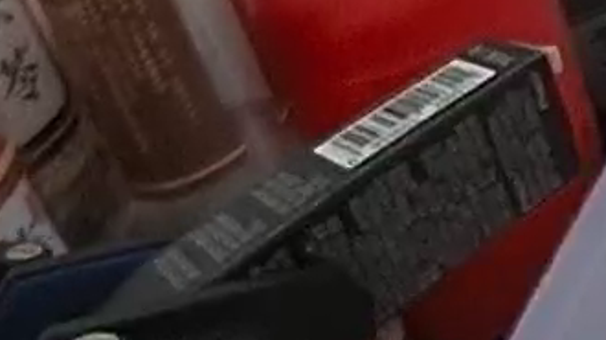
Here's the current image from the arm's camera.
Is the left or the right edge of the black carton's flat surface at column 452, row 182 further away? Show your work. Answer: Normal (right, down, forward): (0.49, 0.28, -0.82)
Result: The right edge.
